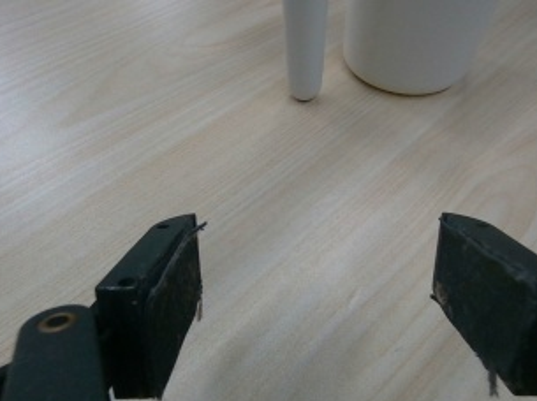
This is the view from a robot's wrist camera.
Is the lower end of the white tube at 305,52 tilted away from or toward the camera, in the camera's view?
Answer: away from the camera
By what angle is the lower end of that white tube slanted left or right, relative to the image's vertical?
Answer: 2 degrees right
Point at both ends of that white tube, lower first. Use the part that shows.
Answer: 307,101 and 304,0
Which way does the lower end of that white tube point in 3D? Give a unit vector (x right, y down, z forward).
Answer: x=0.11, y=0.56, z=0.82
